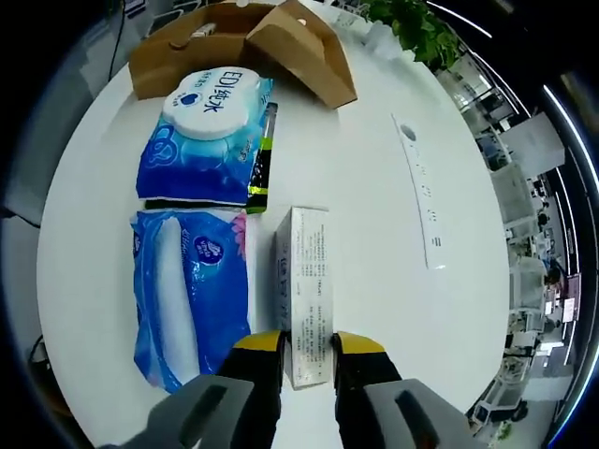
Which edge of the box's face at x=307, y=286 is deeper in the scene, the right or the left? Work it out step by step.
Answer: Normal (right, down, forward): x=0.28, y=-0.27, z=-0.92
Result: the right edge
